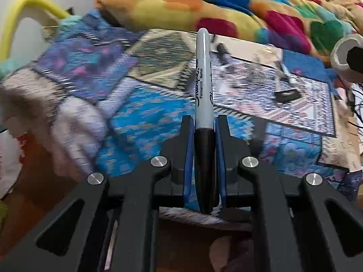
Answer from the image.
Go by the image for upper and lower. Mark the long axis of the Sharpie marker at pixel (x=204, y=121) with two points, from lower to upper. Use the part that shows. (x=206, y=212) and (x=202, y=28)
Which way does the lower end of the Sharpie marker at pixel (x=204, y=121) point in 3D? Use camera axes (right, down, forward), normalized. (-0.03, 0.94, -0.33)
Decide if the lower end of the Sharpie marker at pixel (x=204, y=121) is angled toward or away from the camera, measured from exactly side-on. toward the camera
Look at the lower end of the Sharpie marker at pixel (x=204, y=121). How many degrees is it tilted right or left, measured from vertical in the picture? 1 degree right
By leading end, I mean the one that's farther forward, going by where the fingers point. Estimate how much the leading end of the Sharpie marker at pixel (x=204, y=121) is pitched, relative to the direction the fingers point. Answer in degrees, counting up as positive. 37
